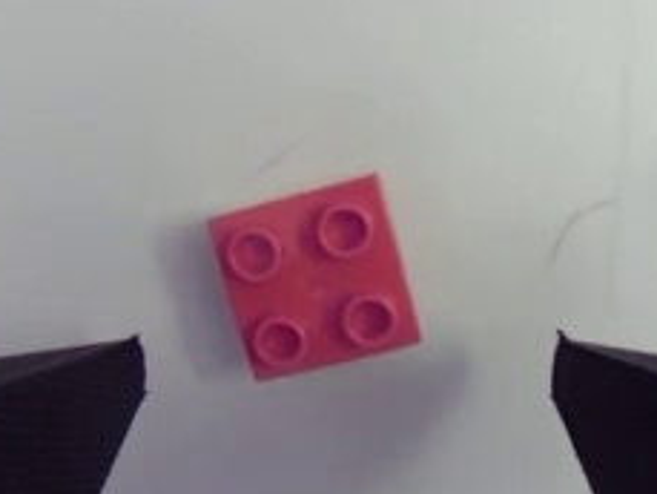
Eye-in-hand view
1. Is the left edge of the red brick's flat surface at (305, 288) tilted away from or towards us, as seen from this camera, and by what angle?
8 degrees away
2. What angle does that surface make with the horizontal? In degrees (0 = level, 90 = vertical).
2 degrees
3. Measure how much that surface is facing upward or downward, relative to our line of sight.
11 degrees down
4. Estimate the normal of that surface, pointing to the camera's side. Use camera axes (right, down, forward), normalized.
[-0.10, 0.12, -0.99]
